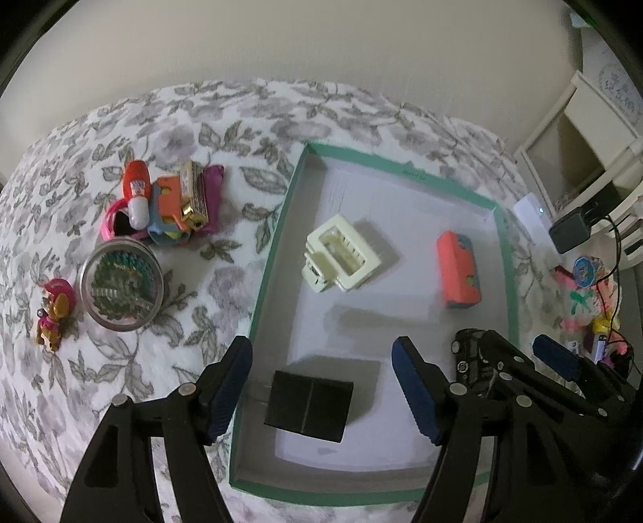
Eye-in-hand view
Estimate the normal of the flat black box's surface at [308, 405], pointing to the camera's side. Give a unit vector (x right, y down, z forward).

(0.02, -0.40, -0.91)

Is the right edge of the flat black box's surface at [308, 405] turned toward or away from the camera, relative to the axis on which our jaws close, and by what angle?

0 degrees.

